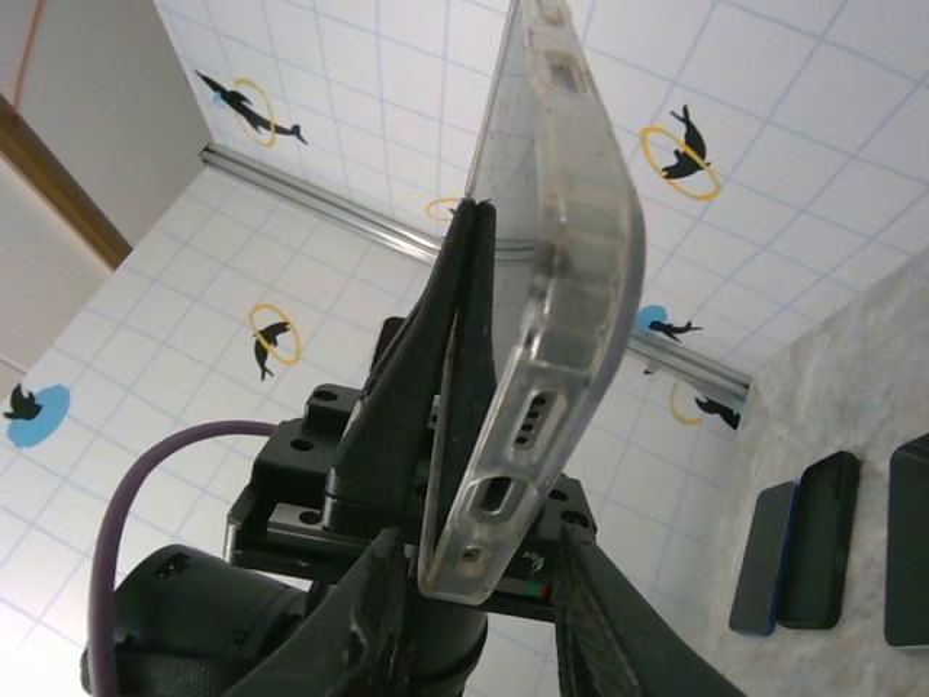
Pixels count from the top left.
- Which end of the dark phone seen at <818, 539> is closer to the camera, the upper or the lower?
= lower
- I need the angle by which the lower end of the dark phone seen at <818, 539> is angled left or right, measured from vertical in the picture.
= 10 deg left
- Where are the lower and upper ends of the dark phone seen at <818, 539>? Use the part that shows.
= <801, 632> and <834, 449>
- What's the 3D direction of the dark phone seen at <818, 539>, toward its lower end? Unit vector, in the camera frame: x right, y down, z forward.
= (-0.43, 0.80, -0.42)
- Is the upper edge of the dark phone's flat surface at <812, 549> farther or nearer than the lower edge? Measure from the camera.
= farther
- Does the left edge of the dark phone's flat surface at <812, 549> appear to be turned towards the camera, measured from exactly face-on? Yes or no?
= no
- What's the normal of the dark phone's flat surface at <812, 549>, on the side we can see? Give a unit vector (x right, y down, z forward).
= (-0.90, -0.41, 0.15)
